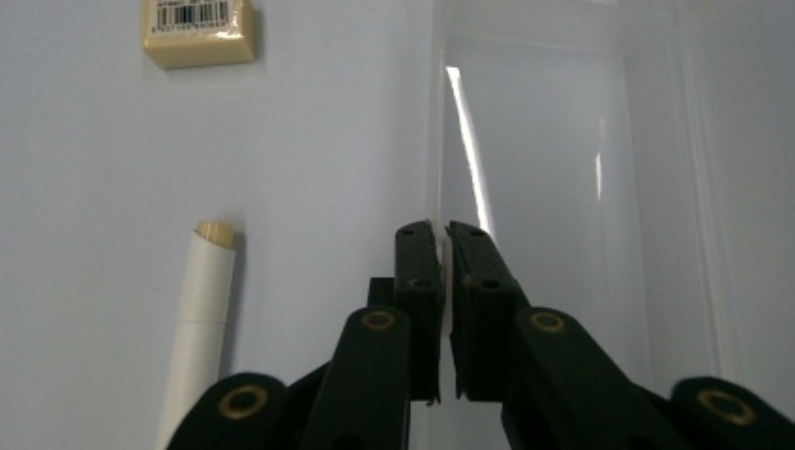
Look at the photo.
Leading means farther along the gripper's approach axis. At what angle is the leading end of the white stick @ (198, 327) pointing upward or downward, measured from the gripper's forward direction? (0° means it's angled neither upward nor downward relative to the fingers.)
Up by 62°.
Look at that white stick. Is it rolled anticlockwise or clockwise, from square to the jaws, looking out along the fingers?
Clockwise.
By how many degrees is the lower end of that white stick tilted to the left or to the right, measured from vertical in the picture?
Left by 12°.
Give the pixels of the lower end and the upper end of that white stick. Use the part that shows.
(173, 448) and (220, 223)
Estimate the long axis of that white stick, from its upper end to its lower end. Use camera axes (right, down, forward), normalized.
[-0.13, 0.98, -0.18]
